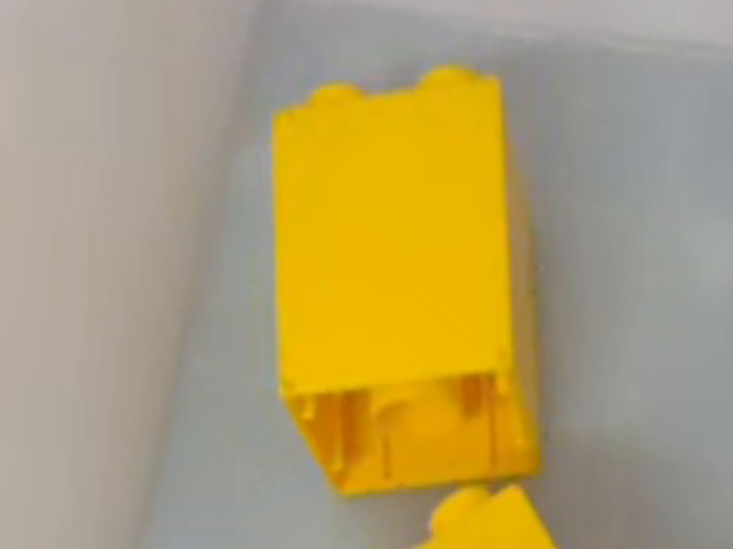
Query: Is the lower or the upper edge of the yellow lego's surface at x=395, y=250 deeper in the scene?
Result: upper
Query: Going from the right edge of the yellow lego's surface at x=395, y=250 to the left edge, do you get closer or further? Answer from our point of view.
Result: further
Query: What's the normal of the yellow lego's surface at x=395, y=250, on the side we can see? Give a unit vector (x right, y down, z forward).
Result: x=-0.23, y=-0.48, z=-0.85
